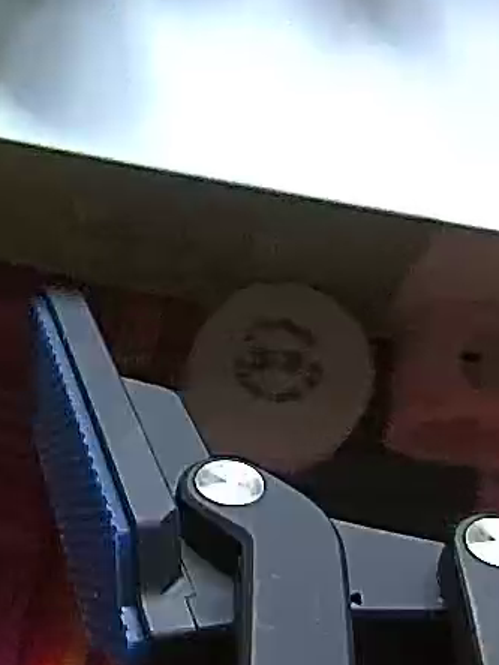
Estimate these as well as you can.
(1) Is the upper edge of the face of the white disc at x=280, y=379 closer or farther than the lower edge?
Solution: farther
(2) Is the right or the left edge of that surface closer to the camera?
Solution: left
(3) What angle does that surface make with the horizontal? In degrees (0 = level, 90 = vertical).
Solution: 1 degree
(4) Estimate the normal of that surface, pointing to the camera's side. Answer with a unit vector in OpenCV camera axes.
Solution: (0.20, -0.40, -0.90)
